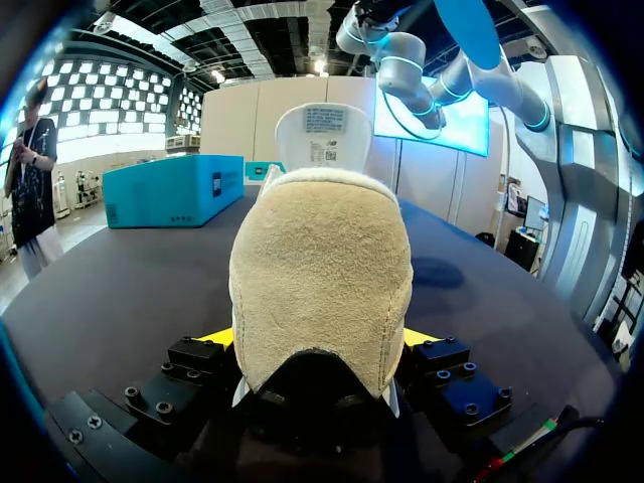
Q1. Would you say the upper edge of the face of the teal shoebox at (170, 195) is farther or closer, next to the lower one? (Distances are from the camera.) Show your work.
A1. Normal (right, down, forward): [0.12, 0.40, -0.91]
Result: closer

